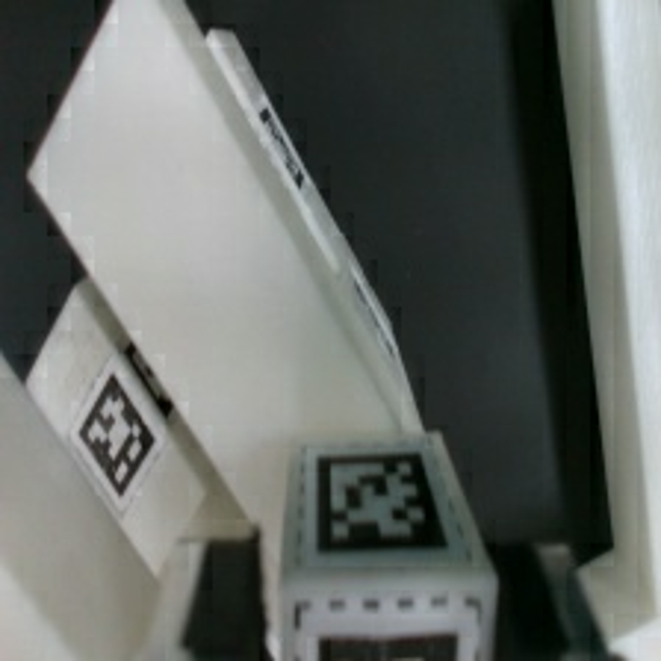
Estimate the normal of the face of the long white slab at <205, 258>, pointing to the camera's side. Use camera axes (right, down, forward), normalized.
x=0.03, y=0.29, z=-0.96

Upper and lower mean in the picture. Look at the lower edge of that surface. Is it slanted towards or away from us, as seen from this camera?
Away from us

